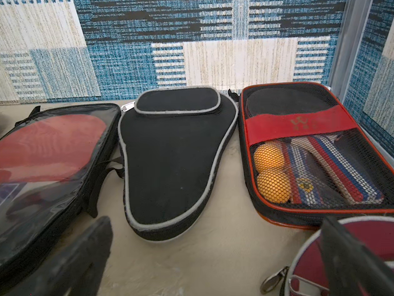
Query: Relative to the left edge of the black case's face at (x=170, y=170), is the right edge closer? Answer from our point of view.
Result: Yep.
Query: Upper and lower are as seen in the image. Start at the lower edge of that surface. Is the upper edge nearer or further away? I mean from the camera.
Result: Further away.
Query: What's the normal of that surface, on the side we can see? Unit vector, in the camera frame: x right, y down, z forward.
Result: (-0.14, -0.77, -0.62)
